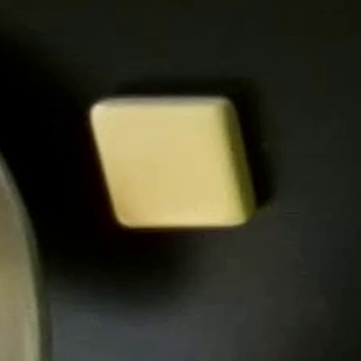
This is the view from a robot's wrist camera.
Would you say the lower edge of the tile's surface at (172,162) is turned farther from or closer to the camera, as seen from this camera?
farther
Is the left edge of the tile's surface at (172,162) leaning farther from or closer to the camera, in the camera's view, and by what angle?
farther by 30 deg
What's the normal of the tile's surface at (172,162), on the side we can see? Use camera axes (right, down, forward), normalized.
[-0.46, 0.39, -0.80]
